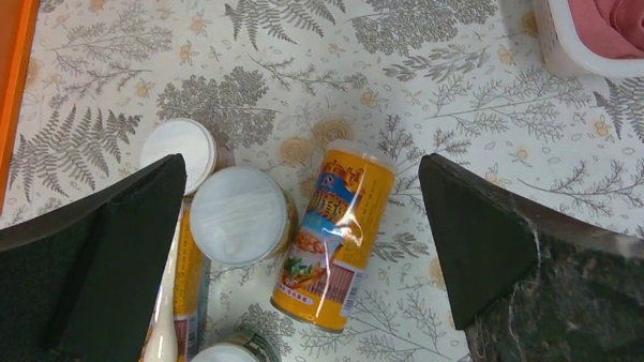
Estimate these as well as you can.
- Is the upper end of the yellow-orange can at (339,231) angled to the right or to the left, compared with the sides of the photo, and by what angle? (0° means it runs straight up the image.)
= 16 degrees right
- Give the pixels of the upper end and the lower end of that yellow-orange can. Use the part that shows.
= (364,145) and (311,325)
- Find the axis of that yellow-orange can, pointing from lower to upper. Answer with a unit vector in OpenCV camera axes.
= [0.30, -0.95, 0.09]
